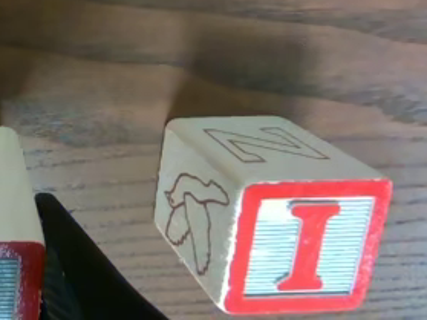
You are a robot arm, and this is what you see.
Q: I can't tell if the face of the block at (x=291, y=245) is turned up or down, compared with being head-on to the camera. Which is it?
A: Down.
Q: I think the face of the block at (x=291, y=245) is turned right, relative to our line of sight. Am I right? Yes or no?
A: Yes.
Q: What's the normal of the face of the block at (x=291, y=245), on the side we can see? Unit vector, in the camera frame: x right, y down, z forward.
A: x=0.47, y=0.43, z=-0.77
